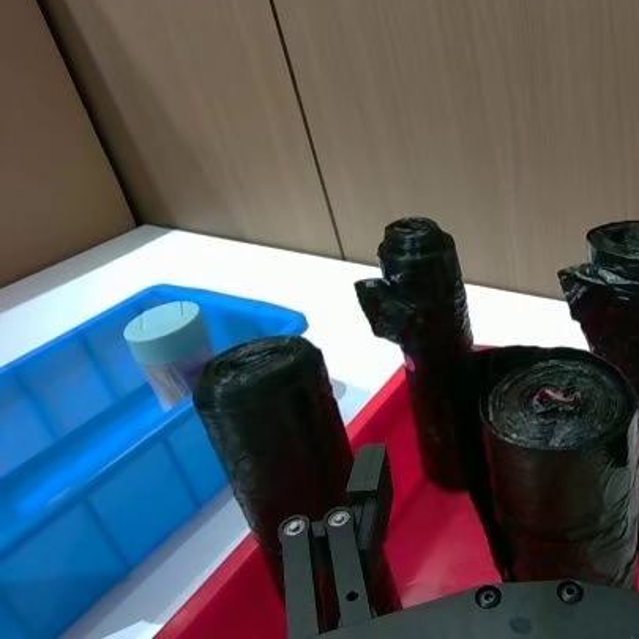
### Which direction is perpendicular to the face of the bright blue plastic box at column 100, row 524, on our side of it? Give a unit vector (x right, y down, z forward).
(0.73, 0.23, -0.64)

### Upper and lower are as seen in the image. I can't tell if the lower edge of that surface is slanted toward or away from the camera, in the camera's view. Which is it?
Away from the camera

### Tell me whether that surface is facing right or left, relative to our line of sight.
Right

